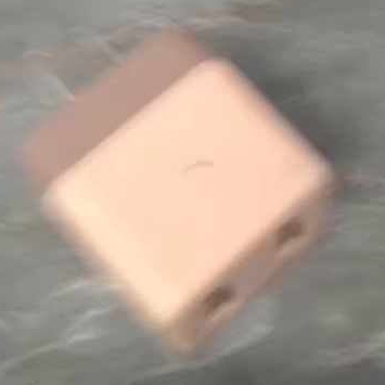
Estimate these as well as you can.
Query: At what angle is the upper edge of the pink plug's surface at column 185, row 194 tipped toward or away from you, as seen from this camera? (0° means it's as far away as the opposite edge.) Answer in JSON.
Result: {"direction": "away", "degrees": 24}
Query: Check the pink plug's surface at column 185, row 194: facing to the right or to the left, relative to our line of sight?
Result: left
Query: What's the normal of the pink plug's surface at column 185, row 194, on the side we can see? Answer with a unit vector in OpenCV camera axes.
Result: (-0.12, -0.41, -0.91)
